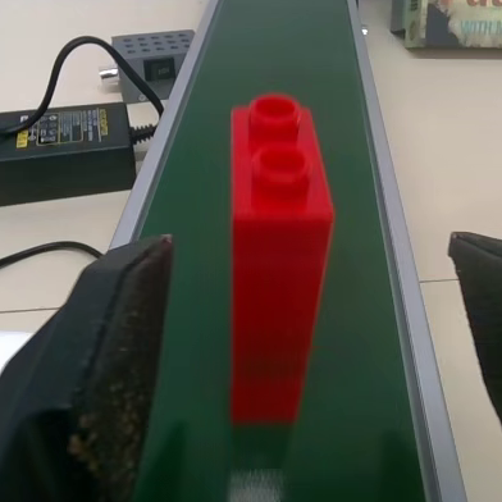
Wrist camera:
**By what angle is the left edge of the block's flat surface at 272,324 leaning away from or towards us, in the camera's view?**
5° towards.

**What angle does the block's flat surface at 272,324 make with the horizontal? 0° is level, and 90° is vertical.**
87°.

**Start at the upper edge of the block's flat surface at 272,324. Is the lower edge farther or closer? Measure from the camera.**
Farther.

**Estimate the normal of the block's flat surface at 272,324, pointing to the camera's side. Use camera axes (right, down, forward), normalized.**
(0.02, 0.69, -0.72)

